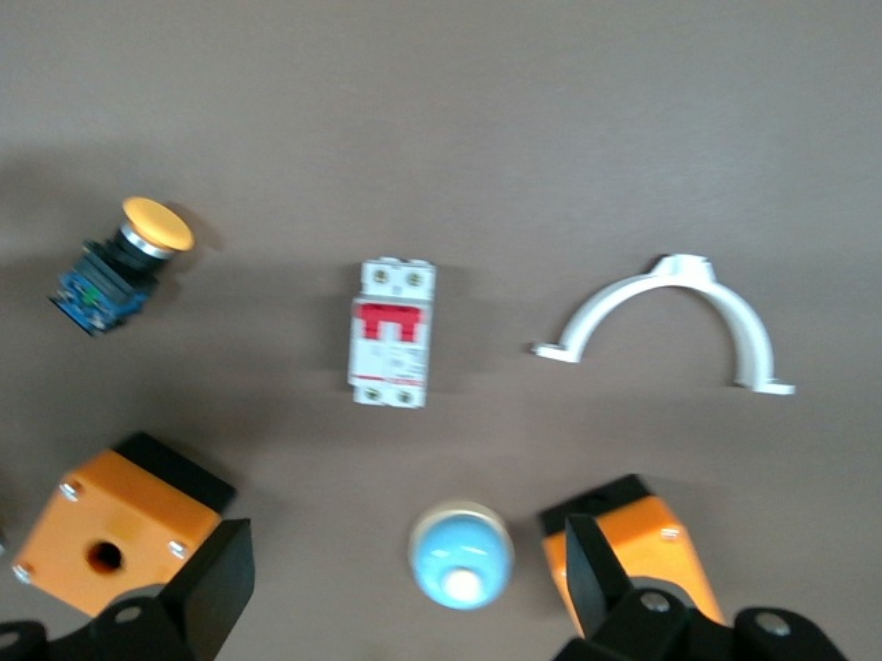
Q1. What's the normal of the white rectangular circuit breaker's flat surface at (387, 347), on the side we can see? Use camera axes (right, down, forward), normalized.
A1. x=-0.01, y=0.29, z=-0.96

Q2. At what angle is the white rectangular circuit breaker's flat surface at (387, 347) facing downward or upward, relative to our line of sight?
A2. 19° down

